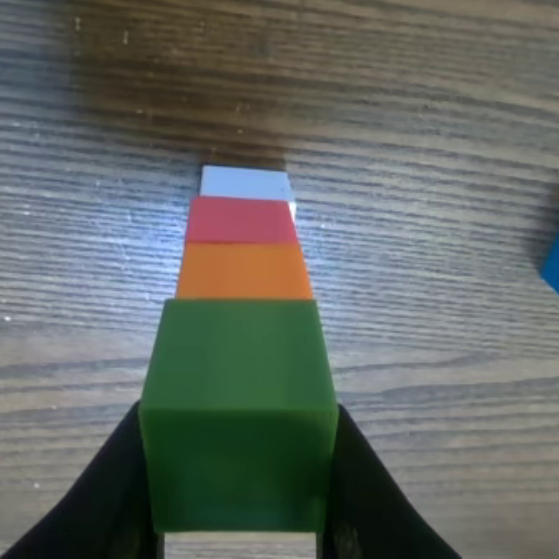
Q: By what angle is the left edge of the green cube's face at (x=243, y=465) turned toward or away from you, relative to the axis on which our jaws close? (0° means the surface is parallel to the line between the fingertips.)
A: 1 degree toward me
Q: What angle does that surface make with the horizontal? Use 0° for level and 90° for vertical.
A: 7 degrees
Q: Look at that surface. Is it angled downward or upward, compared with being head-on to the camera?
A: downward
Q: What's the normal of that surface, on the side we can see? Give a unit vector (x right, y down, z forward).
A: [0.06, 0.38, -0.92]
